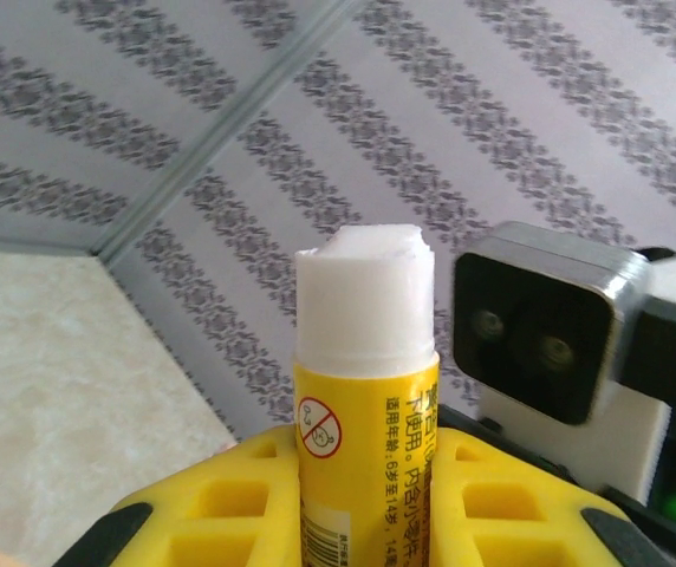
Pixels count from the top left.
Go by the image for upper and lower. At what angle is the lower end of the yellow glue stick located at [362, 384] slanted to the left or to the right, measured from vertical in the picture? 1° to the right
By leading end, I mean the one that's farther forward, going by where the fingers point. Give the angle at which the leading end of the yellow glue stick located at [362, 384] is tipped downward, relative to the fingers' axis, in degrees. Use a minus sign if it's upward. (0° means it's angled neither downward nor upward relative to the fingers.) -66
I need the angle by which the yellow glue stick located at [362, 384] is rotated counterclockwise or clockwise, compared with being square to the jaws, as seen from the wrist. 2° counterclockwise
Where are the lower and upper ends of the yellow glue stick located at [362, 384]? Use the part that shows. [367, 566] and [359, 225]
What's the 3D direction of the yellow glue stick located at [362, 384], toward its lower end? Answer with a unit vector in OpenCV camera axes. [0.02, 1.00, 0.03]
